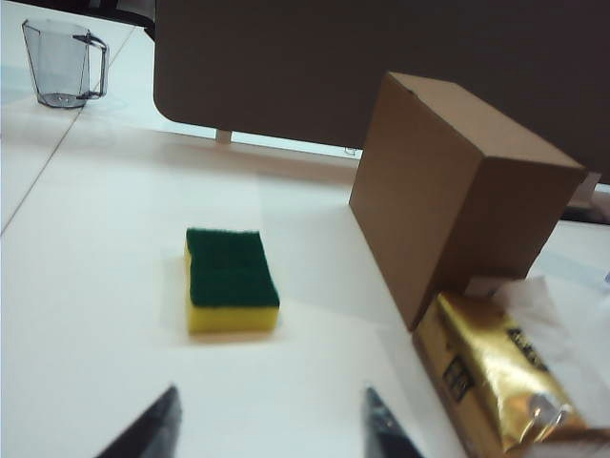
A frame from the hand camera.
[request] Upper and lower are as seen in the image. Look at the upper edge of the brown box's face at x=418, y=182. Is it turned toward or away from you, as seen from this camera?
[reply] Away.
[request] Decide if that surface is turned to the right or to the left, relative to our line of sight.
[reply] Left.
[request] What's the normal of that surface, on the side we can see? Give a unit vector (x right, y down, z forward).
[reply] (-0.97, -0.07, -0.23)
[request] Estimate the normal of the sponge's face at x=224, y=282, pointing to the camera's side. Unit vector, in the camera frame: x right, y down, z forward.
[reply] (0.24, -0.82, -0.52)
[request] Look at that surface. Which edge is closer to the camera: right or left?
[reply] Left.
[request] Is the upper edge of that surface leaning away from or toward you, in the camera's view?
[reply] Away.
